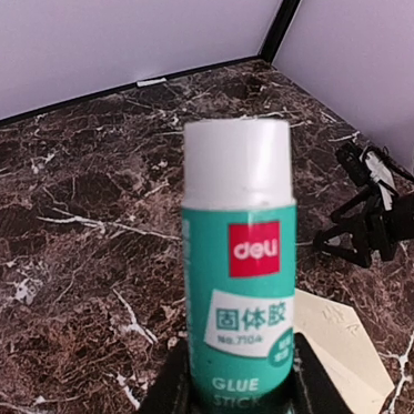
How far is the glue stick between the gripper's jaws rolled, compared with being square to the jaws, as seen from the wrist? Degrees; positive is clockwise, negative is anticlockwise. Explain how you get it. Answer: Ends: upper (235, 119); lower (242, 411)
Axis, lower to upper (right, down, forward): [-0.03, -0.99, -0.13]
Fingers: [0.07, -0.54, 0.84]
Result: 0
